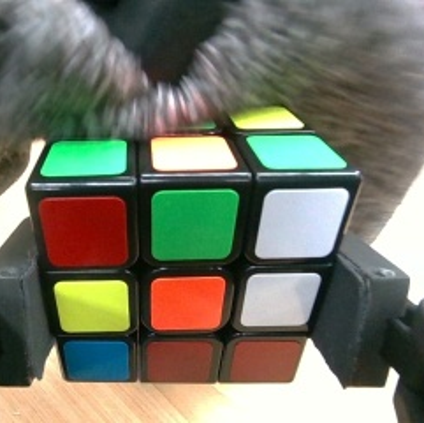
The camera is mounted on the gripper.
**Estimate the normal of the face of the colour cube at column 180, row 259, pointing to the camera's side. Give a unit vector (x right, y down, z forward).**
x=0.17, y=0.51, z=-0.84

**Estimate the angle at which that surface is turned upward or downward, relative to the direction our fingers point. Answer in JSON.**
{"direction": "down", "degrees": 13}

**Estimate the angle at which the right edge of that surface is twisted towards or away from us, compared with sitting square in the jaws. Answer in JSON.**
{"direction": "away", "degrees": 1}

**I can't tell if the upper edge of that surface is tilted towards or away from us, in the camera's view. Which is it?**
towards

